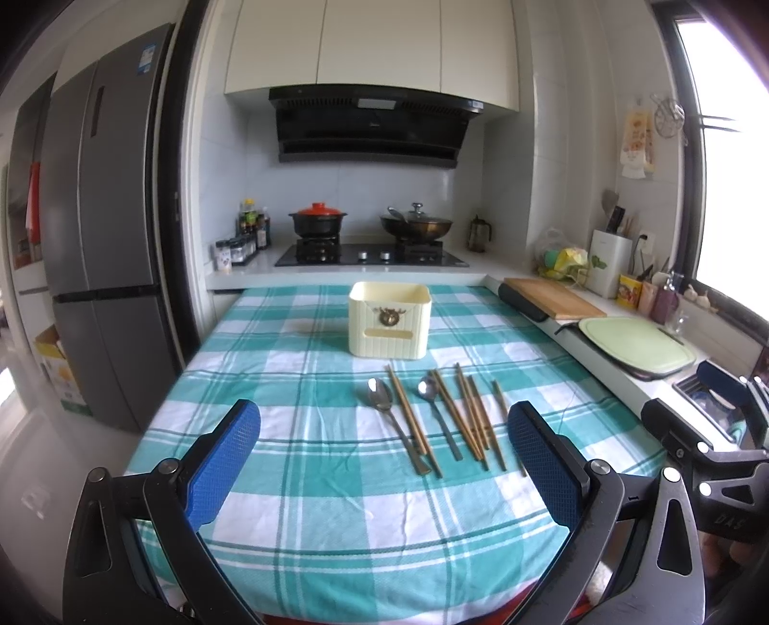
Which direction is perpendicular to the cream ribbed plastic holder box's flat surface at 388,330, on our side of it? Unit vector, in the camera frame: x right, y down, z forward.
x=-0.05, y=0.39, z=-0.92
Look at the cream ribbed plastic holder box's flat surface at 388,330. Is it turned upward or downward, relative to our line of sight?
down
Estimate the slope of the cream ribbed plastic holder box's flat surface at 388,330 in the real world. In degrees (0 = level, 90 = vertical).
89 degrees
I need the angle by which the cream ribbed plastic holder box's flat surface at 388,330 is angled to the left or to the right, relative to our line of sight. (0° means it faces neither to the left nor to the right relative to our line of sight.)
left by 2 degrees
